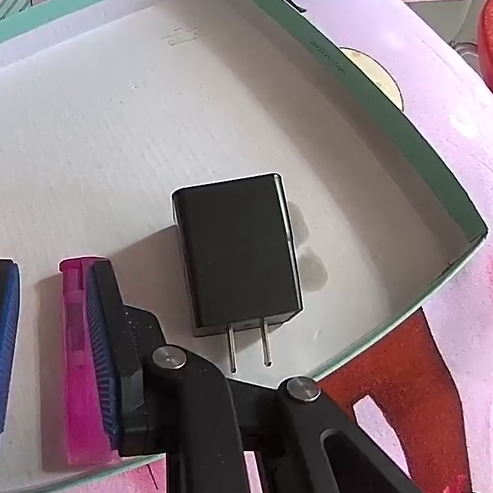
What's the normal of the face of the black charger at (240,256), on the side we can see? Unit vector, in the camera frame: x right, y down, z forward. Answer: [0.14, -0.27, -0.95]
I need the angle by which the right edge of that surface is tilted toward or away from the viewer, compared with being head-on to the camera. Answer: 8 degrees away from the viewer
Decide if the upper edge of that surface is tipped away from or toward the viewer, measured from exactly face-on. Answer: Away from the viewer
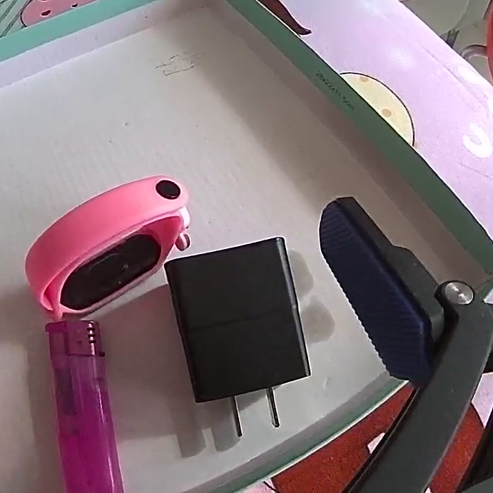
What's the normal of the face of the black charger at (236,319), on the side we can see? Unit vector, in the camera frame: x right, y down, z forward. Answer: [0.13, -0.24, -0.96]
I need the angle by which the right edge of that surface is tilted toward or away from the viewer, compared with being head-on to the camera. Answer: 7 degrees away from the viewer
